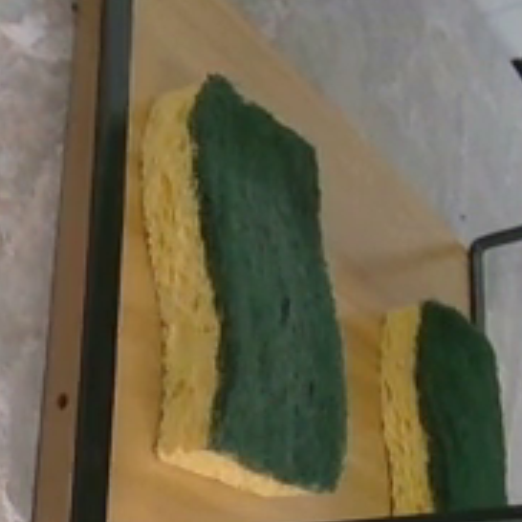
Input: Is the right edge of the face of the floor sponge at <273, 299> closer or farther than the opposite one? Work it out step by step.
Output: Normal (right, down, forward): (0.84, -0.22, -0.49)
Result: farther
